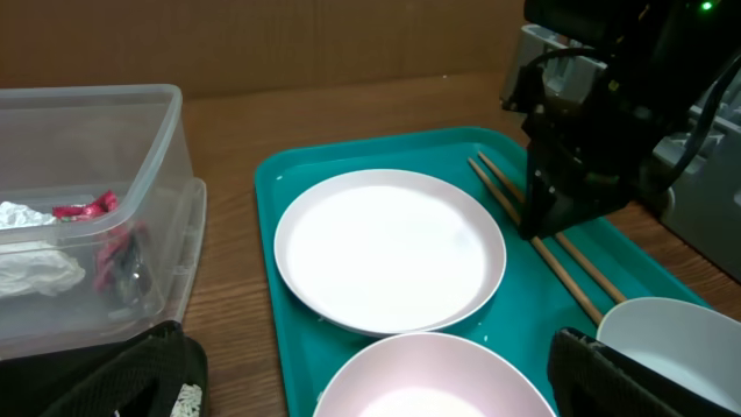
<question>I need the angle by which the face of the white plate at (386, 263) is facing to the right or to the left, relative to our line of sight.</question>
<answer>to the right by 5 degrees</answer>
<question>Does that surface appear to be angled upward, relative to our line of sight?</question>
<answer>yep</answer>
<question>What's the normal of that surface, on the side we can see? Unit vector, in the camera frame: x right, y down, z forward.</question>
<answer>(0.04, -0.76, -0.65)</answer>
